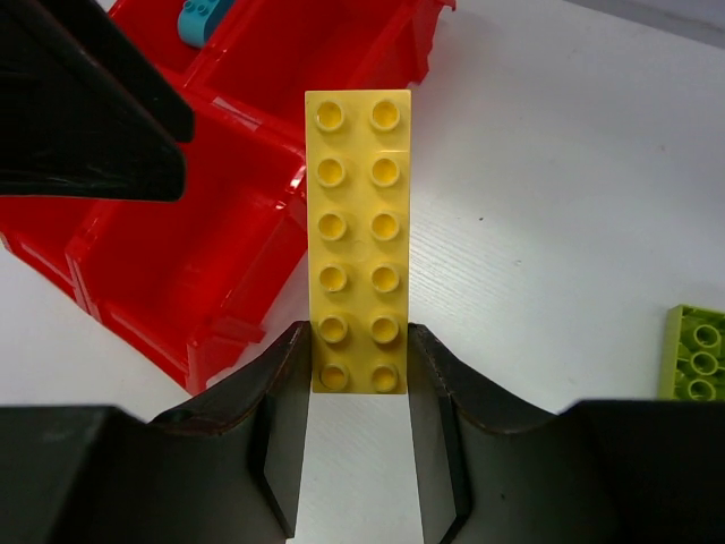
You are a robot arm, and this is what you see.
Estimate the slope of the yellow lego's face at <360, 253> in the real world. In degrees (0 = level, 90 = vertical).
26 deg

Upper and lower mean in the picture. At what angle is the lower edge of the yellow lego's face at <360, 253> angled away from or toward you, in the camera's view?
Away by 6 deg

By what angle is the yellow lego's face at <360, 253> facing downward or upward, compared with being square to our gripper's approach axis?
Up by 41 deg

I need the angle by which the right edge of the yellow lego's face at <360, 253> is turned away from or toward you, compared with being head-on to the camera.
Toward by 4 deg

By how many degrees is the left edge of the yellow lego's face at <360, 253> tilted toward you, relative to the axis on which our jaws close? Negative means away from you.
-3

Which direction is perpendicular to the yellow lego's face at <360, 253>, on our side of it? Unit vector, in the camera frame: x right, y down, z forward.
(-0.07, 0.14, -0.99)

